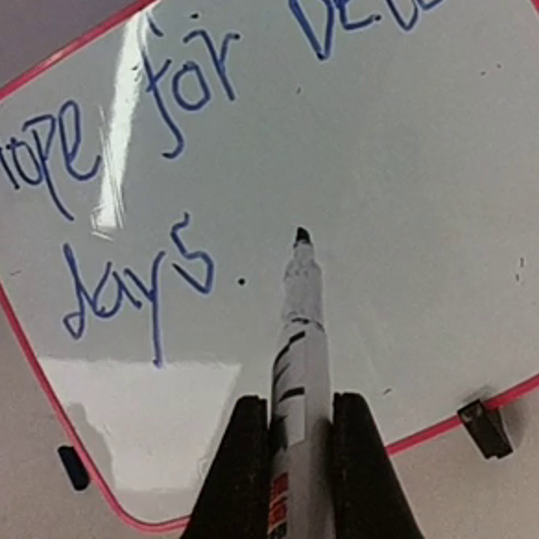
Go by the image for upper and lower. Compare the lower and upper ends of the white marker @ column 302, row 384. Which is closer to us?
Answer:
lower
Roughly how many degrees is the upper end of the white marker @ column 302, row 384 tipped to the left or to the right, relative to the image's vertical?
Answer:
right by 2 deg
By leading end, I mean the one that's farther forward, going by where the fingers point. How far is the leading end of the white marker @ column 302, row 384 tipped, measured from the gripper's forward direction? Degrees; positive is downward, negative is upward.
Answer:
11
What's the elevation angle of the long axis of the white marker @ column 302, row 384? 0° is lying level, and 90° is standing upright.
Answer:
25 deg
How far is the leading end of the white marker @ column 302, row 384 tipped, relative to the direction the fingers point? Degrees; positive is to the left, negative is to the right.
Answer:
-1
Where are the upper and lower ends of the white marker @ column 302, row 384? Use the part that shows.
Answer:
column 307, row 229 and column 297, row 538
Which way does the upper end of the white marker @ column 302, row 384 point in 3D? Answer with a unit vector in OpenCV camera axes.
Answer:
[0.07, -0.52, 0.85]
